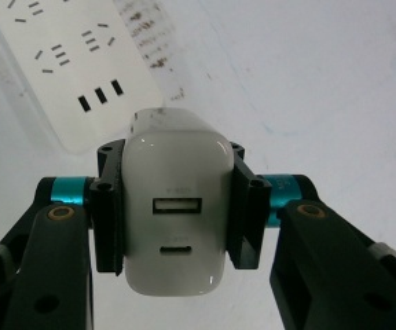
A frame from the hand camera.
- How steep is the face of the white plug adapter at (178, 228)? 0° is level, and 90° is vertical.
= 18°
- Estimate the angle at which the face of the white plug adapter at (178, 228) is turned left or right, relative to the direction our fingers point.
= 0°
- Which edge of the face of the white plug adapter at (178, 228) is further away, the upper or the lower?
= The lower edge
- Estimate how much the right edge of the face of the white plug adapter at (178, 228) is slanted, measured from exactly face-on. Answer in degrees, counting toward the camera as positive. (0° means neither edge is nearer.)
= -8
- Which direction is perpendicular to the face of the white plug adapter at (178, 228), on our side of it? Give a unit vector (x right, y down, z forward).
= x=0.20, y=0.25, z=-0.95
